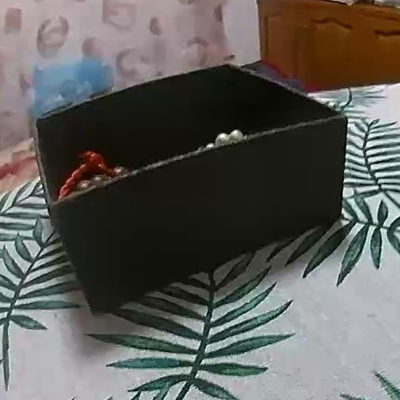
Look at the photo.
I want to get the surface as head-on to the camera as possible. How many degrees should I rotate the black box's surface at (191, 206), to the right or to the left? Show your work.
Normal (right, down, forward): [0.38, 0.44, -0.81]
Result: Turn it 24° to the left.
